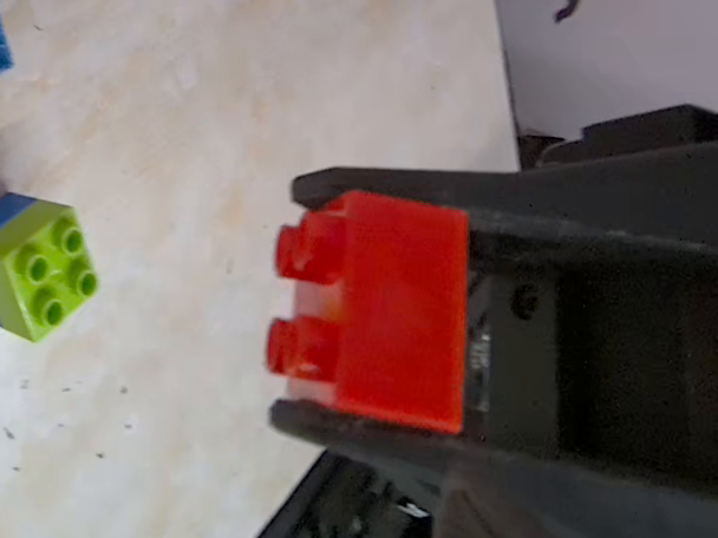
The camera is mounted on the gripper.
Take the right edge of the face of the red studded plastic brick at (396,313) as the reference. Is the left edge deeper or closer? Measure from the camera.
closer
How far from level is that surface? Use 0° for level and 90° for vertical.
44°
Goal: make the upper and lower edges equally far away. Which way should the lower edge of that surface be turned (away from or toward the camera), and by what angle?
turn it 5° away from the camera
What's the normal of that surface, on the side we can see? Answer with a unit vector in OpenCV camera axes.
(0.32, -0.13, -0.94)
